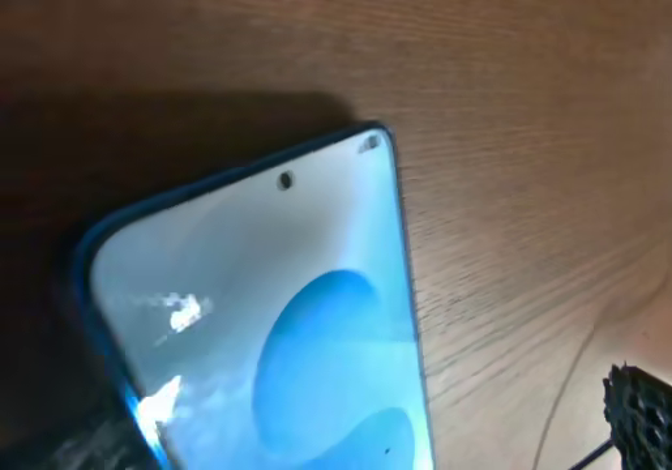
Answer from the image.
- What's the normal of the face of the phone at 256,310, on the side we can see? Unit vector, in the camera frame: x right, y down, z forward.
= [0.60, 0.20, -0.78]
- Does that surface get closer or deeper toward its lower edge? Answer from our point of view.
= Deeper.
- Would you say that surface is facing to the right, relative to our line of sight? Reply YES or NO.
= YES
